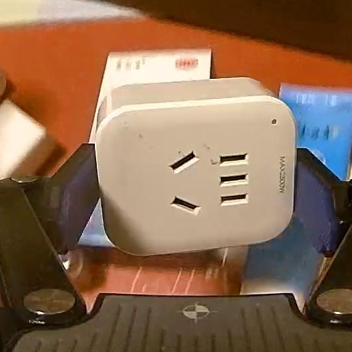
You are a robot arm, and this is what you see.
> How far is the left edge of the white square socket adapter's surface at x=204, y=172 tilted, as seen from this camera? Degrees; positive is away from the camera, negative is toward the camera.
-6
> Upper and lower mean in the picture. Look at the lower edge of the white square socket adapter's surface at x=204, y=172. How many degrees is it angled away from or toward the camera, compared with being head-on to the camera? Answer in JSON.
{"direction": "away", "degrees": 24}
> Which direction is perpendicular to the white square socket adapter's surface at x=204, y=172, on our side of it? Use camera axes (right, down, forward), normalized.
[0.04, 0.42, -0.91]
